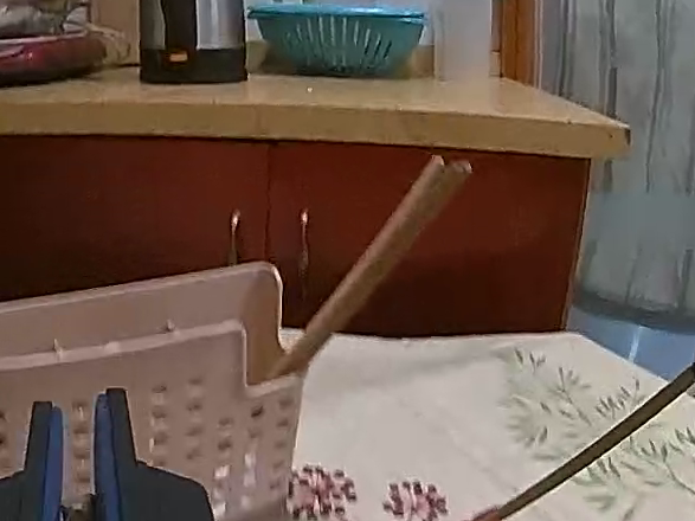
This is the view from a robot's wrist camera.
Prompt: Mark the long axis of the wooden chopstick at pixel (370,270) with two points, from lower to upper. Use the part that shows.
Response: (276,380) and (459,156)

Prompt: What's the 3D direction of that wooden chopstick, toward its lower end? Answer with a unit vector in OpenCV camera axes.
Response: [-0.56, 0.69, 0.46]

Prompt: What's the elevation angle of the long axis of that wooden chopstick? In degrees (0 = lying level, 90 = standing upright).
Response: 58 degrees

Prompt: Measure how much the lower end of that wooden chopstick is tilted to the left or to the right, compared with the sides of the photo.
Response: 39 degrees to the left

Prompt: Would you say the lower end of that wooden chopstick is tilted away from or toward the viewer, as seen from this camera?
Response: away from the viewer

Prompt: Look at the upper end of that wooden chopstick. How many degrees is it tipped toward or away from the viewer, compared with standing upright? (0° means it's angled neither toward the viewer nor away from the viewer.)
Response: 12 degrees toward the viewer

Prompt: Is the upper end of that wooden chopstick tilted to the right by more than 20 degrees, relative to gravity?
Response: yes

